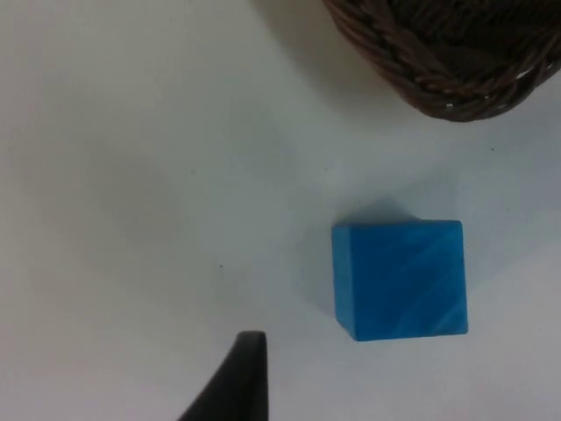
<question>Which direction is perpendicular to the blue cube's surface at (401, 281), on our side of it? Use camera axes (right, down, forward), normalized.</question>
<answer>x=0.03, y=-0.03, z=-1.00</answer>
